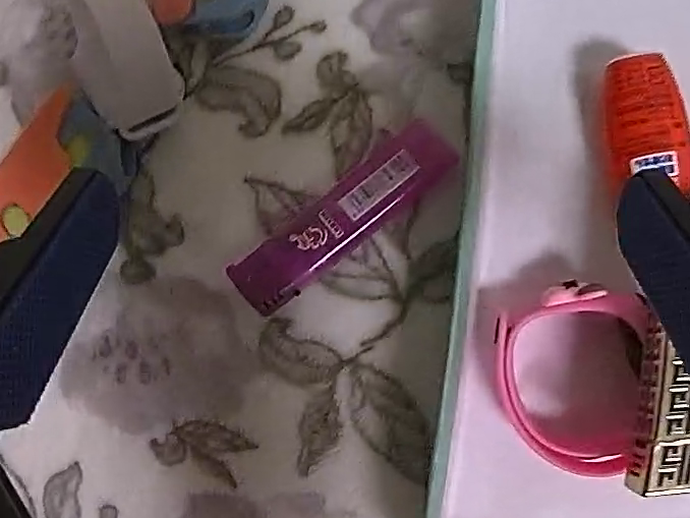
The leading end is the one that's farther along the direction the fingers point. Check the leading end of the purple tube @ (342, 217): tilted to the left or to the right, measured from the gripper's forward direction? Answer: To the right
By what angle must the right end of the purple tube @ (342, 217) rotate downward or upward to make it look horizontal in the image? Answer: Turn it downward by 40°
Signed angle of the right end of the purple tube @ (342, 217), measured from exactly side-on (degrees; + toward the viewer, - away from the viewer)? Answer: 0
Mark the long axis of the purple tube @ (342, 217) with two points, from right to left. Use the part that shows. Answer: (440, 133) and (242, 297)
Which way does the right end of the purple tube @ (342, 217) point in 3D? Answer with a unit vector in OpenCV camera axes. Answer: [0.76, -0.65, -0.03]
